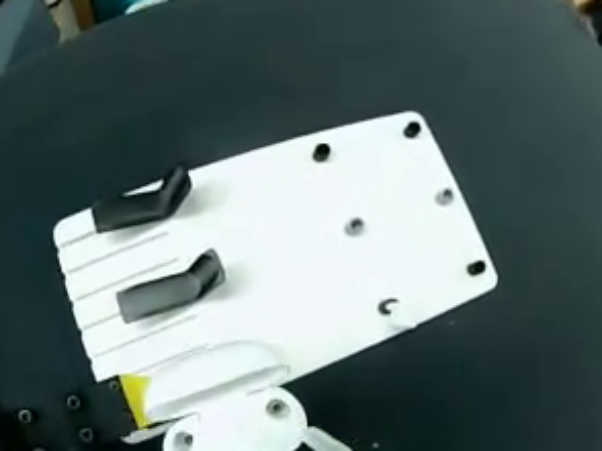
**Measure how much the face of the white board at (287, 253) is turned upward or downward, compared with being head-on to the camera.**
Upward by 14°.

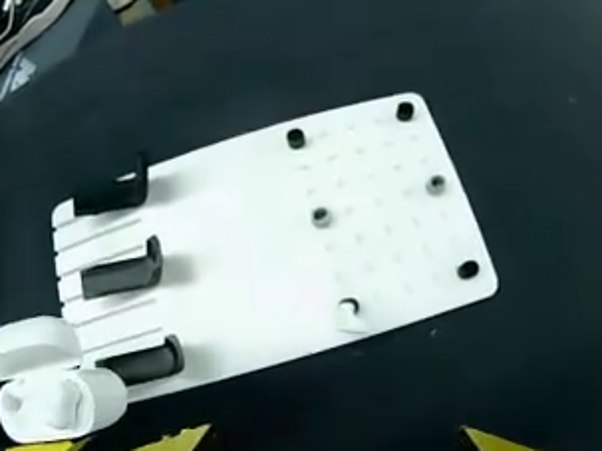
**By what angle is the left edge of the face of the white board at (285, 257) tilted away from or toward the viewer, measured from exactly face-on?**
Away from the viewer by 7°.

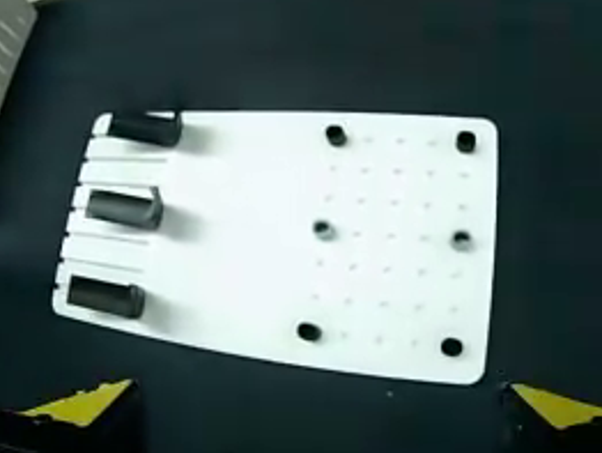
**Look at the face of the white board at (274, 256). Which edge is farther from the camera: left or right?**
The left edge.

